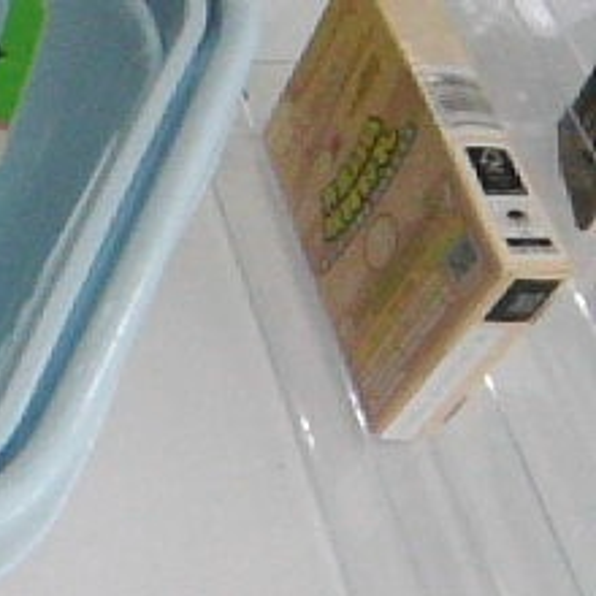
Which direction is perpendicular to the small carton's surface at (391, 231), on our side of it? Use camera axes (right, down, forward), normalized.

(-0.88, -0.05, -0.48)

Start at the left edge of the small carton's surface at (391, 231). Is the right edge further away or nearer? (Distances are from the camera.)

Nearer

